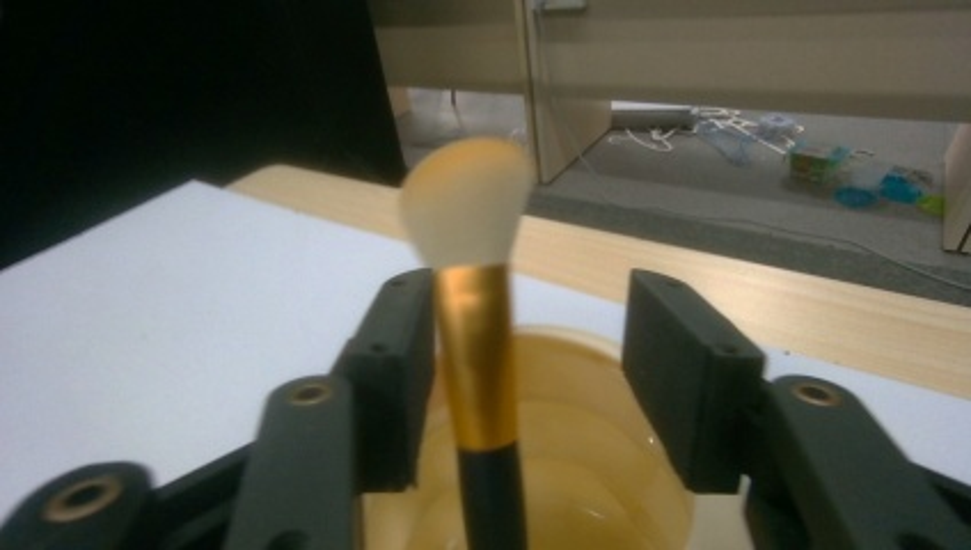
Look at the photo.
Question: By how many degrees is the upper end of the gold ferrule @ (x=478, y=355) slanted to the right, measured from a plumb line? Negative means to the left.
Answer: 3

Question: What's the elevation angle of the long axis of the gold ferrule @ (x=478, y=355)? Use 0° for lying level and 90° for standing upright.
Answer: 59°

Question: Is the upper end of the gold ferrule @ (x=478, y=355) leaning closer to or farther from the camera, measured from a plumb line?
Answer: Farther

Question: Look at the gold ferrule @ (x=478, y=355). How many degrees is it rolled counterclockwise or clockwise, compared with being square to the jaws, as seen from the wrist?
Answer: 6° CCW

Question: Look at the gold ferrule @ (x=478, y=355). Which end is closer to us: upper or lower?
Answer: Upper

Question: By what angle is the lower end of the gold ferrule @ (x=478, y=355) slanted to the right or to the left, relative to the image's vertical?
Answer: 5° right

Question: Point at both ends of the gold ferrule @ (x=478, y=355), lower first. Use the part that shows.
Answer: (x=486, y=448) and (x=469, y=267)

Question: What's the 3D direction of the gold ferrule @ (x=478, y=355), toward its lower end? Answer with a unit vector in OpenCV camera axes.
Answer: (0.09, 0.99, 0.07)

